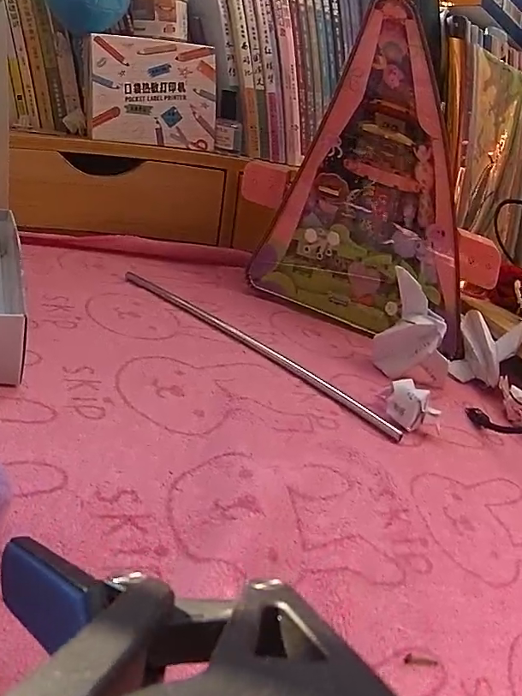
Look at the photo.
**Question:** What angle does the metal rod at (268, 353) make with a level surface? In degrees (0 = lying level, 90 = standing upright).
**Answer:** 0 degrees

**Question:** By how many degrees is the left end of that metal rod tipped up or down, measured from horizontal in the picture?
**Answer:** 31 degrees up

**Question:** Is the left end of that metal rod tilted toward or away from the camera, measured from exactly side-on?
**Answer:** Away

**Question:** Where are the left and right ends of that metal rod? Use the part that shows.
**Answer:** (126, 275) and (403, 440)

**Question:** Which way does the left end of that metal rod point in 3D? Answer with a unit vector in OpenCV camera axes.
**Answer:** (-0.75, -0.40, 0.52)

